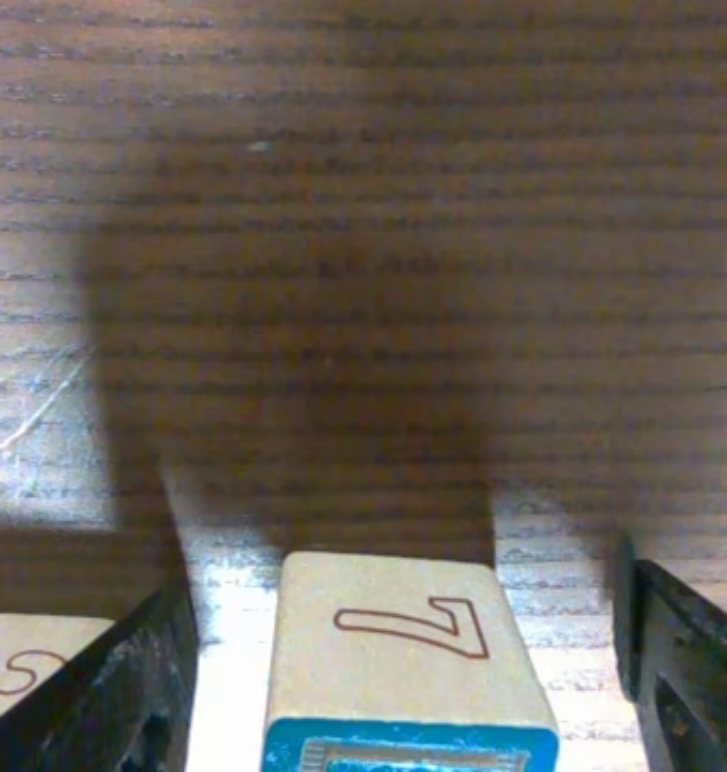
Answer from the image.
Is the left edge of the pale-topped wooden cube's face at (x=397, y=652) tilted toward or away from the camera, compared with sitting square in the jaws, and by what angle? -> Toward by 6°.
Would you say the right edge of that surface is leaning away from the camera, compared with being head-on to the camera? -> Yes.
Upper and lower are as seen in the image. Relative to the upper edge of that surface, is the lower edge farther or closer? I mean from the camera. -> Closer.
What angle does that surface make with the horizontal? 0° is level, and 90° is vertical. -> 86°.
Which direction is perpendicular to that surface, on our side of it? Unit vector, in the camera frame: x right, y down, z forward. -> x=0.09, y=-0.93, z=-0.35
